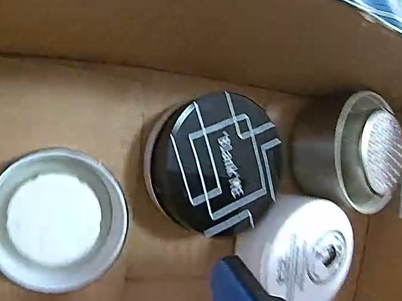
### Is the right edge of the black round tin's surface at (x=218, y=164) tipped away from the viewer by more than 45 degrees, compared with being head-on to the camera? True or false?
False

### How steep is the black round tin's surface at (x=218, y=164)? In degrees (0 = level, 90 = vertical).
2 degrees

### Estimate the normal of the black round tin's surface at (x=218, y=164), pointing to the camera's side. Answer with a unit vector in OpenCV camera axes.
(0.45, -0.02, -0.89)

